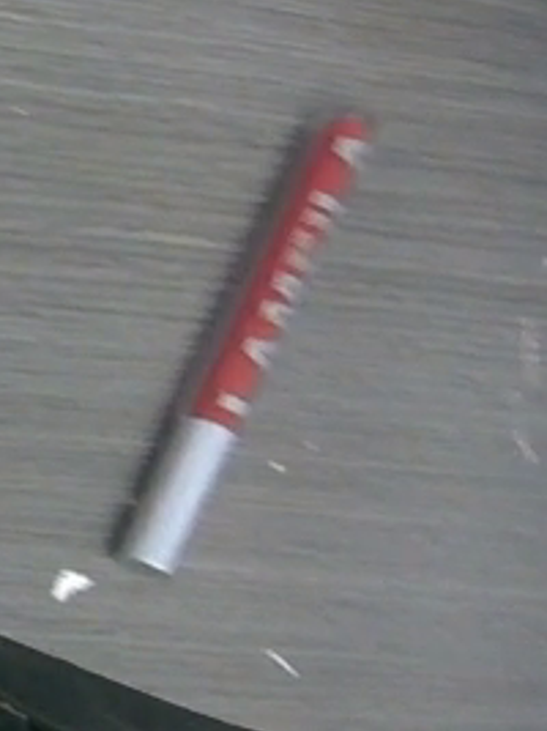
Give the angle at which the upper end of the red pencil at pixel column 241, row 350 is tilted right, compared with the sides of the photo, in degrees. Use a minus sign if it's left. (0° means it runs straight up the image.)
24
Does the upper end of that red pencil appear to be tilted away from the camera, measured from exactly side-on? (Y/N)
Y
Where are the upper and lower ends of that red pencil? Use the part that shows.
column 349, row 113 and column 144, row 566
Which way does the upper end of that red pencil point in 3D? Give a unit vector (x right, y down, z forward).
x=0.31, y=-0.87, z=0.39
